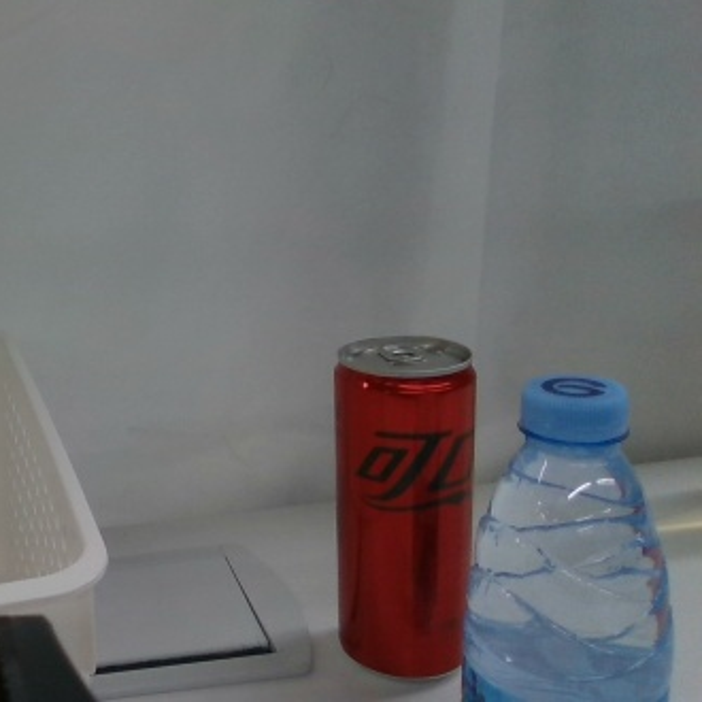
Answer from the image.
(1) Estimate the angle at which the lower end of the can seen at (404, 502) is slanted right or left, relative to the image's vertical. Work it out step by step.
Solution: Ends: lower (403, 678); upper (405, 336)
Result: 0 degrees
